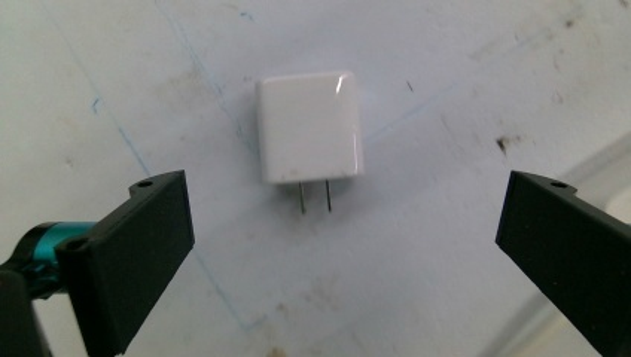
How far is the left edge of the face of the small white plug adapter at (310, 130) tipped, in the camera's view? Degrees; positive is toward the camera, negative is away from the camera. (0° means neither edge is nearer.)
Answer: 0
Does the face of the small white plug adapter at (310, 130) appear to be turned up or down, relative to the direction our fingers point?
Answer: Up
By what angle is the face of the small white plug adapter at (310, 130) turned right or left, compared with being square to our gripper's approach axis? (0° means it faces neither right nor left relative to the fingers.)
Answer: Right by 1°
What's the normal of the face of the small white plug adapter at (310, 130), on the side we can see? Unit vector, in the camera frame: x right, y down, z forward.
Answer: x=0.01, y=-0.07, z=-1.00
